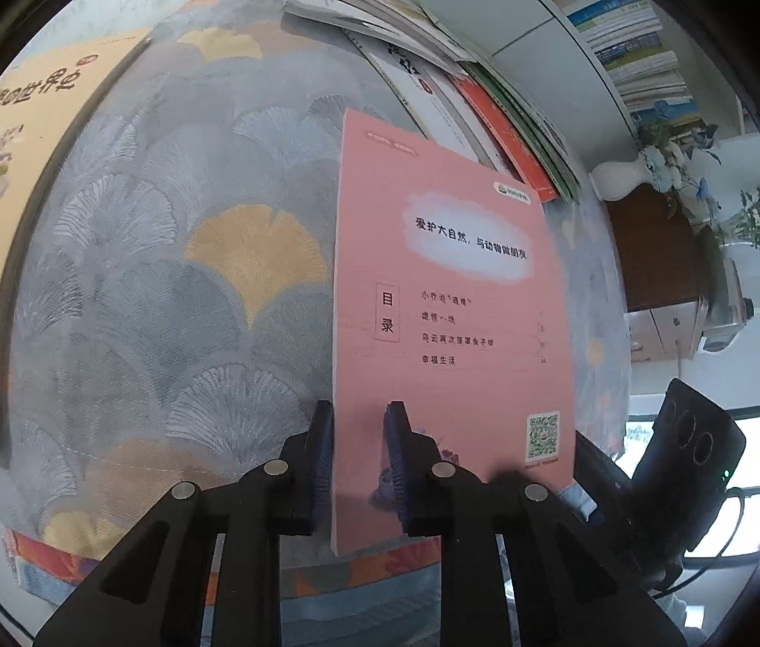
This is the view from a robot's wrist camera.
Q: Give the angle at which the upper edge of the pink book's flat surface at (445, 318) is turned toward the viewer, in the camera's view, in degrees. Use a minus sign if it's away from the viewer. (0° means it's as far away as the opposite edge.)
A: -15
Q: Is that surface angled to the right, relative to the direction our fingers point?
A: Yes
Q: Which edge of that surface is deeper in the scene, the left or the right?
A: The right edge
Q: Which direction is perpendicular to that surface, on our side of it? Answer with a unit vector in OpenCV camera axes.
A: (0.40, -0.20, -0.90)
